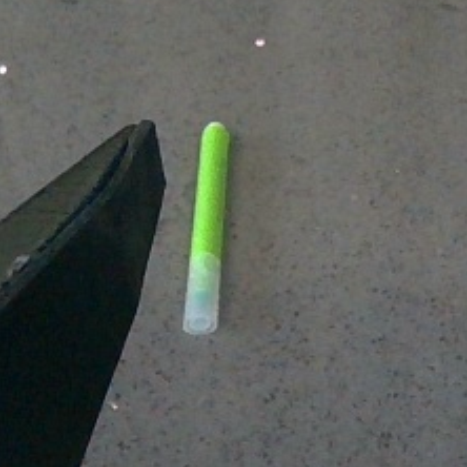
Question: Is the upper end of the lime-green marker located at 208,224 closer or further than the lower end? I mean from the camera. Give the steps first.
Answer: Ends: upper 215,122; lower 199,333
Axis, lower to upper (right, down, forward): [0.01, -0.76, 0.65]
Result: Further

